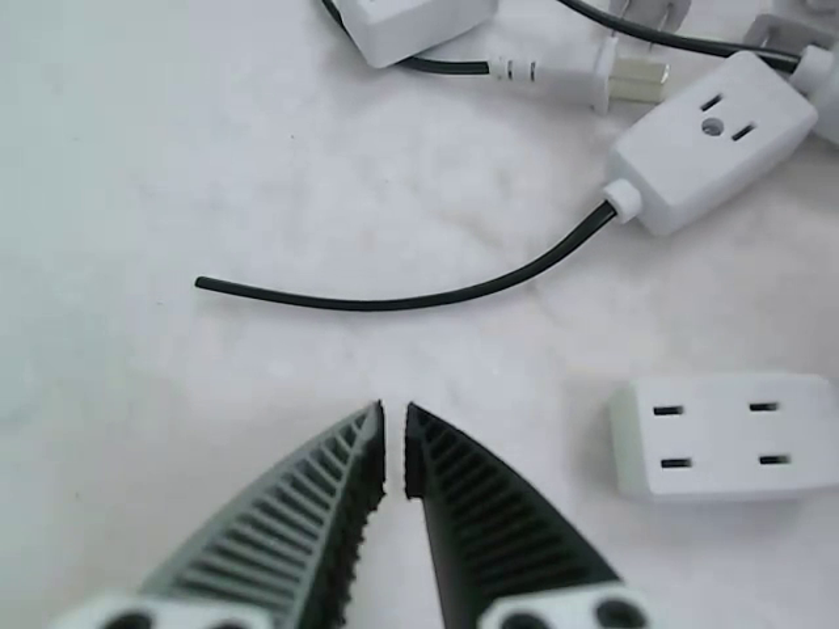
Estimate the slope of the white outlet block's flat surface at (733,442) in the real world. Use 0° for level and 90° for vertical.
3°.
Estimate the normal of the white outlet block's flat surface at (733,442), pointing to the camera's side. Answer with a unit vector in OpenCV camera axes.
[-0.15, -0.32, -0.94]
